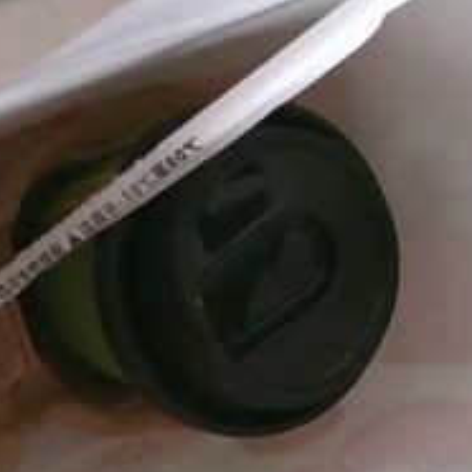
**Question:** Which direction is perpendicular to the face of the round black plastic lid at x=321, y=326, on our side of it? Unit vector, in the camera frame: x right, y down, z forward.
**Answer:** (0.55, -0.04, -0.84)

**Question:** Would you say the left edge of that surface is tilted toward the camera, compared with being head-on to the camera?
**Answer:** yes

